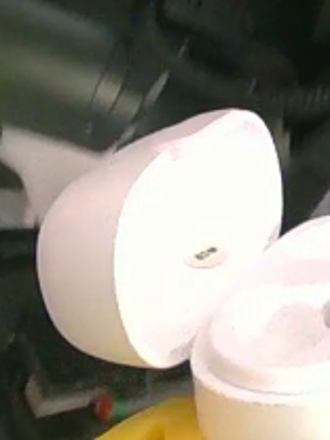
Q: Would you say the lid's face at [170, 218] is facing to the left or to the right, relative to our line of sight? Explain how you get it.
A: Normal (right, down, forward): [0.86, -0.05, -0.50]
Result: Right.
